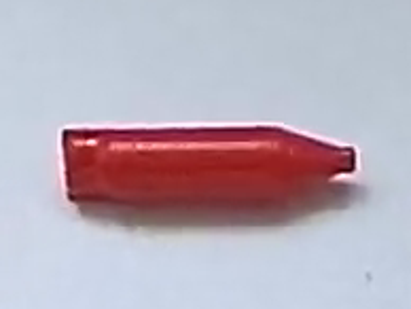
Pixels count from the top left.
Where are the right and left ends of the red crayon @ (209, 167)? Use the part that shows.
(357, 165) and (62, 168)
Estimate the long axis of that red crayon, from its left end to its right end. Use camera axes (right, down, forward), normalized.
(1.00, -0.01, -0.07)
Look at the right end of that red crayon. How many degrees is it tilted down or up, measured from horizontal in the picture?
Up by 1 degree
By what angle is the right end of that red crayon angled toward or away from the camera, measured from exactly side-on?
Toward by 4 degrees
